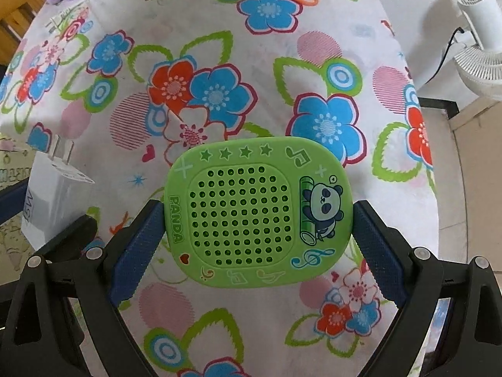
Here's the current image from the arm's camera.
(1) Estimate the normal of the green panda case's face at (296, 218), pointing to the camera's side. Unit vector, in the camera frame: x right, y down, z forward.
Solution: [-0.05, 0.00, -1.00]
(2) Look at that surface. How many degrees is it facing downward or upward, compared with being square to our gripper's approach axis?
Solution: Upward by 27°.
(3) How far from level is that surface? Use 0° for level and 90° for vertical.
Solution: 8°.
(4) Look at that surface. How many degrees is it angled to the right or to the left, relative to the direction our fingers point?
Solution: To the left by 1°.
